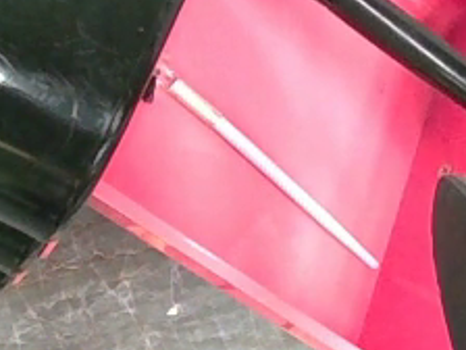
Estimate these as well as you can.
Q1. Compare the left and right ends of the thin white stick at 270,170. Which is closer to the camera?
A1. The left end

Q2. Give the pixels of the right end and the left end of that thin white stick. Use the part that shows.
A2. 377,267 and 167,76

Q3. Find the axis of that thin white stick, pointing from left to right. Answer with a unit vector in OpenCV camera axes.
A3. (0.68, 0.60, 0.43)

